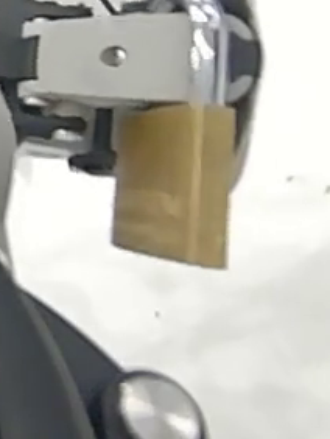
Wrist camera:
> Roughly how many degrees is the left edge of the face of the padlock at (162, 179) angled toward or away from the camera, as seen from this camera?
50 deg away from the camera.
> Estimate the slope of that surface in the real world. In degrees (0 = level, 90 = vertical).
44 deg.
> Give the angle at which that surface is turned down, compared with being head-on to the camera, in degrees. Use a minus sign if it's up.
4
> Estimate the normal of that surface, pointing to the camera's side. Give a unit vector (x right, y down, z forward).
[-0.77, 0.06, -0.64]
